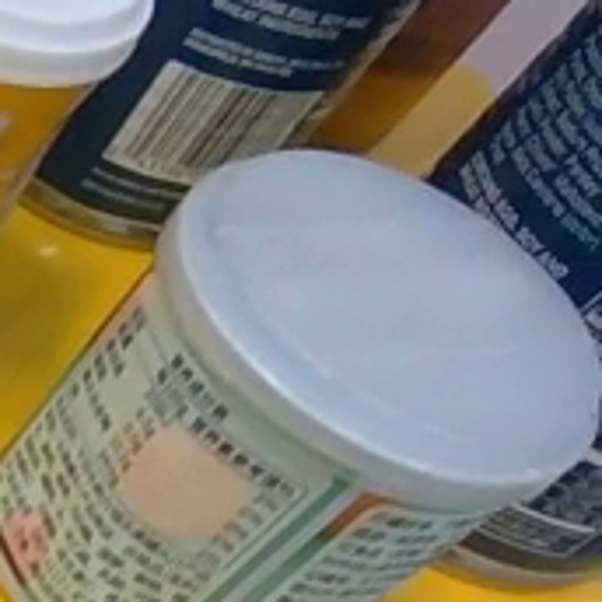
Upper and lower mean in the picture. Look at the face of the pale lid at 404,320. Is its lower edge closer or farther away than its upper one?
Closer.
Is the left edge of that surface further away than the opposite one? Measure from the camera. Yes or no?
No.
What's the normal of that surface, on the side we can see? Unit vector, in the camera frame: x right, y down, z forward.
x=0.55, y=-0.67, z=-0.50
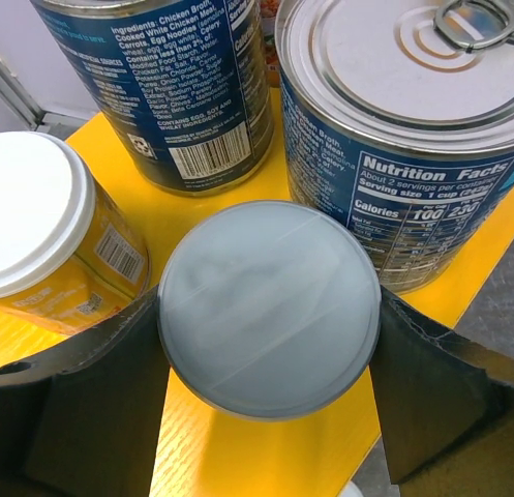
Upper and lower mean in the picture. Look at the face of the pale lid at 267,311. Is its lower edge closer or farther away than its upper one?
Closer.
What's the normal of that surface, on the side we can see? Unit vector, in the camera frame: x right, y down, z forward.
x=-0.08, y=-0.30, z=-0.95
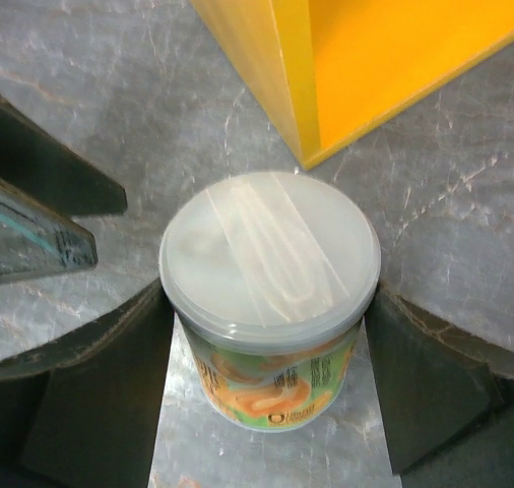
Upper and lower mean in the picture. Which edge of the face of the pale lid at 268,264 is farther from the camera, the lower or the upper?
The upper edge.
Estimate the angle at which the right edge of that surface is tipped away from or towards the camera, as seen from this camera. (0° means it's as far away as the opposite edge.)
4° towards the camera.
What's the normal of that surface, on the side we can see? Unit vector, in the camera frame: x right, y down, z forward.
x=-0.08, y=-0.63, z=-0.77
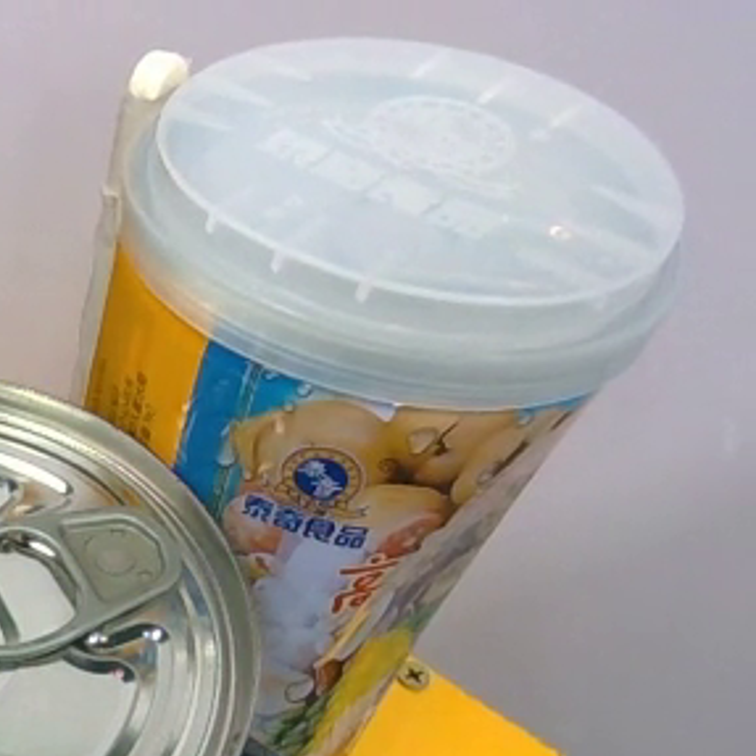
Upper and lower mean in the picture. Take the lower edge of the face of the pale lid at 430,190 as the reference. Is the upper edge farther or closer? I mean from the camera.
Farther.
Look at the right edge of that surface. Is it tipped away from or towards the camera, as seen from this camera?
Away from the camera.
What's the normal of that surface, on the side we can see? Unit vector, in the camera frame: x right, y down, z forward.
x=0.31, y=-0.71, z=-0.63
